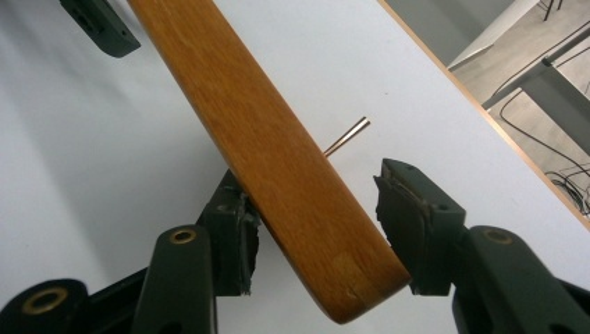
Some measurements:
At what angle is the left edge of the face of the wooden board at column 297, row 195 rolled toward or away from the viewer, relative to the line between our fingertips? 0°.
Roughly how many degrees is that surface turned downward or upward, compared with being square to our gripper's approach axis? 31° up.
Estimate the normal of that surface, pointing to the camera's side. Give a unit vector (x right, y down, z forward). [0.01, -0.23, -0.97]
